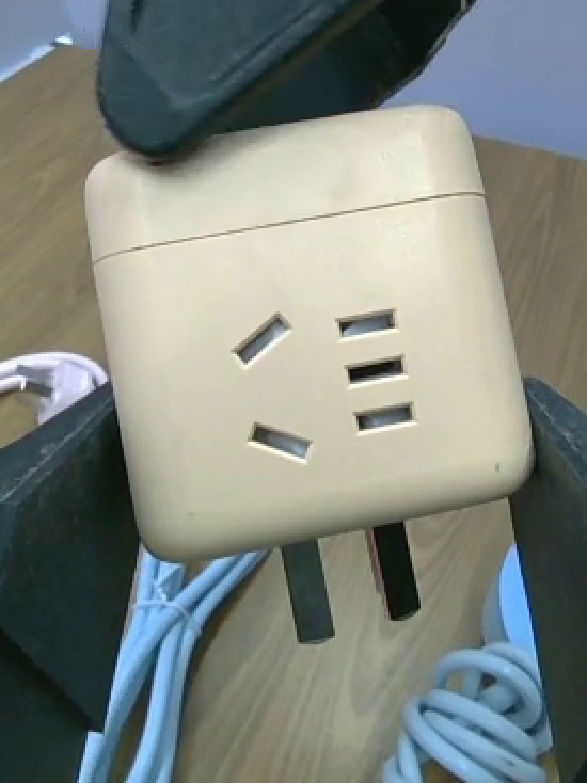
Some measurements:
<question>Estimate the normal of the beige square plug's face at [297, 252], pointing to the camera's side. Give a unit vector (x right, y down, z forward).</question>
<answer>(-0.03, 0.04, -1.00)</answer>
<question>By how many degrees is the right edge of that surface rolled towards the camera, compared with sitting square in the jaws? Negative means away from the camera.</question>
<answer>-3</answer>
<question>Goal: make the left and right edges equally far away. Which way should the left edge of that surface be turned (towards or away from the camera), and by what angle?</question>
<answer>Turn it towards the camera by 1 degree.</answer>
